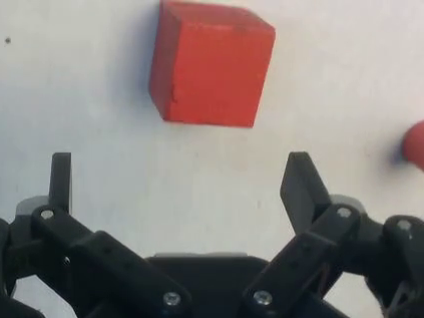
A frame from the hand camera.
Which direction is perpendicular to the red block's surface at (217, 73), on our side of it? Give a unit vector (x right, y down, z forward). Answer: (0.23, 0.42, -0.88)
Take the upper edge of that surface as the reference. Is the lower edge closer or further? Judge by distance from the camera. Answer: further
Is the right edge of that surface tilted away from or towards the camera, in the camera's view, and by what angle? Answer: away by 14°
